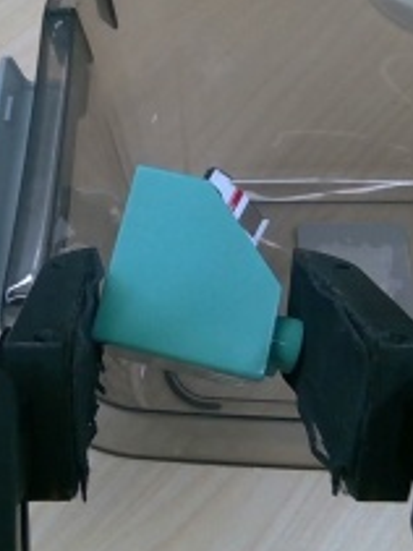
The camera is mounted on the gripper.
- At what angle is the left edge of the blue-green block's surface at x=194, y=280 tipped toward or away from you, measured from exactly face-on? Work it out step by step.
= Normal (right, down, forward): x=0.07, y=-0.33, z=-0.94
Result: 3° toward
